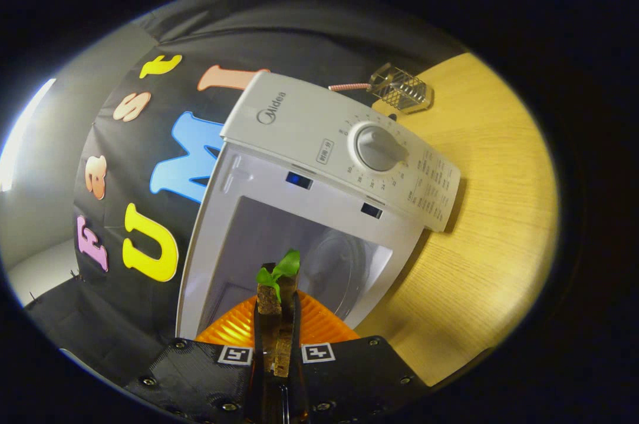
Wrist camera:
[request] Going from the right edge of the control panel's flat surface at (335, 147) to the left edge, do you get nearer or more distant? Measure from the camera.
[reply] nearer
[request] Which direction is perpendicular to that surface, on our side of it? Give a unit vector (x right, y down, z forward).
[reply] (0.22, 0.21, -0.95)
